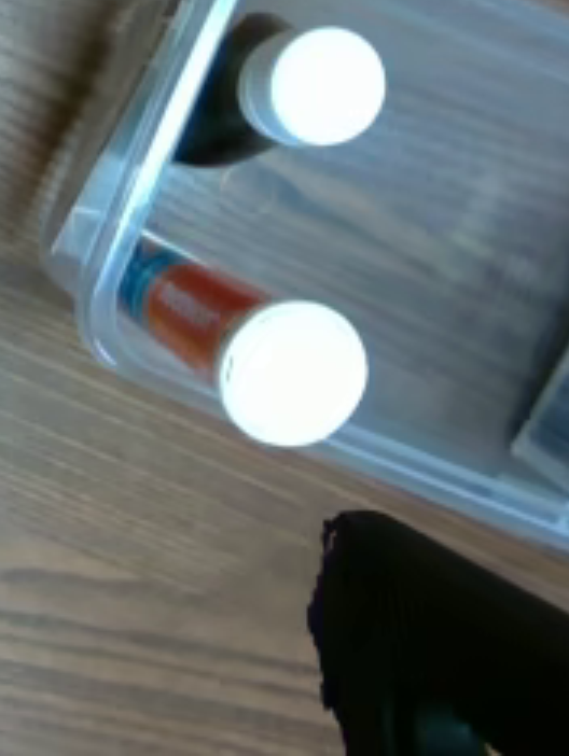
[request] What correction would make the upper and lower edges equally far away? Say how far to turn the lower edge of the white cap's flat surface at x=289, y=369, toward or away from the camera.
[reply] Turn it toward the camera by 17°
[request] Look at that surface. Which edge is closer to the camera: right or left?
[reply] Left
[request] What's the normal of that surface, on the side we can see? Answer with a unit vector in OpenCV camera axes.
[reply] [0.39, 0.28, -0.88]
